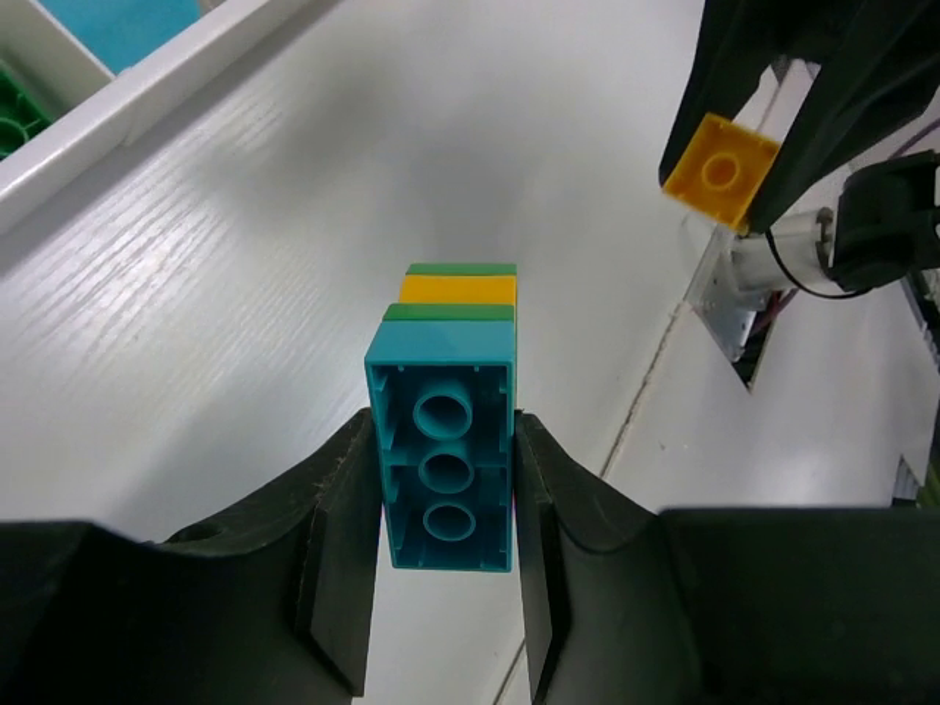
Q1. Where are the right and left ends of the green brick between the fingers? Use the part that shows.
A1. x=514, y=311 and x=383, y=312

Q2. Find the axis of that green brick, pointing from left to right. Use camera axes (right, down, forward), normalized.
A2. x=1.00, y=0.00, z=-0.03

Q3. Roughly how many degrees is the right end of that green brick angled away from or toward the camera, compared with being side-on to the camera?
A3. toward the camera by 4 degrees

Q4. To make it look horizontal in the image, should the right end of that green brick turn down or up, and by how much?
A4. 0 degrees

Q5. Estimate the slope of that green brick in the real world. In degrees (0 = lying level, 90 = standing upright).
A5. 39 degrees

